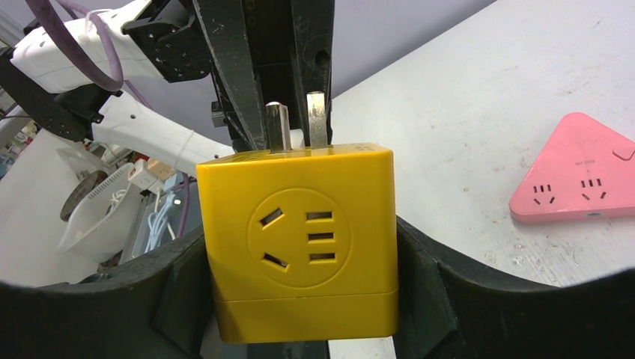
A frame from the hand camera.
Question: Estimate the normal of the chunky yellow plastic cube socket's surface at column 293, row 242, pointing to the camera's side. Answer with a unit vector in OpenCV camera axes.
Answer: (-0.03, 0.14, -0.99)

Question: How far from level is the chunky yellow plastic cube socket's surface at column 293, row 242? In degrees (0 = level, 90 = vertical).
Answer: 55°.

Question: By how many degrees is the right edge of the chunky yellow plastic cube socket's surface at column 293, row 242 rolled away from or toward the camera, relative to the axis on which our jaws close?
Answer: Toward the camera by 2°.

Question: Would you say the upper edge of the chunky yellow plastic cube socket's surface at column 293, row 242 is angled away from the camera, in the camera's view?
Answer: Nope.

